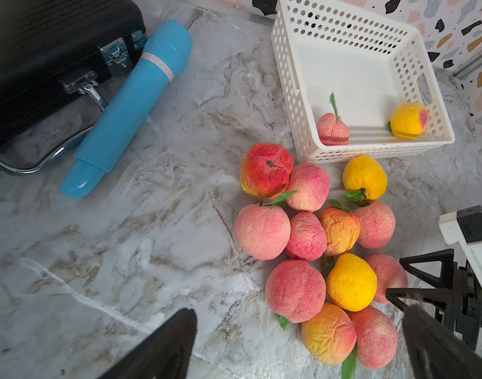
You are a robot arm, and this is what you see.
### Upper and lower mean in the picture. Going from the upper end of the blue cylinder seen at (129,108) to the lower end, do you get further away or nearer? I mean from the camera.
nearer

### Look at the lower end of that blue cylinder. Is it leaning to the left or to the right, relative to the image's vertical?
left

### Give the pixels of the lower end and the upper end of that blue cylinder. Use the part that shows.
(71,197) and (183,26)

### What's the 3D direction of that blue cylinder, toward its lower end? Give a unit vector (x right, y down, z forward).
x=-0.39, y=0.89, z=-0.22

